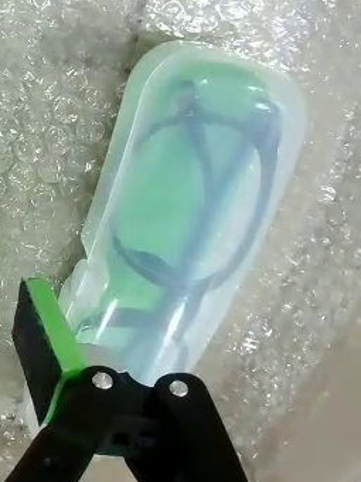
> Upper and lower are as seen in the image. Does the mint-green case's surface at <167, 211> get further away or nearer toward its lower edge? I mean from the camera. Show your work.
Normal (right, down, forward): x=0.35, y=0.44, z=-0.83
Result: Further away
